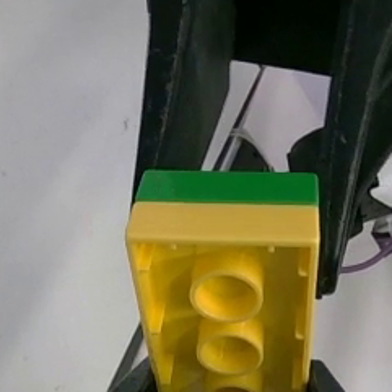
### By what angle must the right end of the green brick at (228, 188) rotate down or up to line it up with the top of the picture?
Turn it 2 degrees up

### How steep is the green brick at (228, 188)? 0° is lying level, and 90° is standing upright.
56 degrees

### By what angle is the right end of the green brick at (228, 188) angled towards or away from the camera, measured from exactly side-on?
5 degrees towards

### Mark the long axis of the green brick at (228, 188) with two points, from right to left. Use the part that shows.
(318, 192) and (137, 184)

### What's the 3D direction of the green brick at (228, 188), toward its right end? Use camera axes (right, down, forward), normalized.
(0.99, 0.03, -0.14)

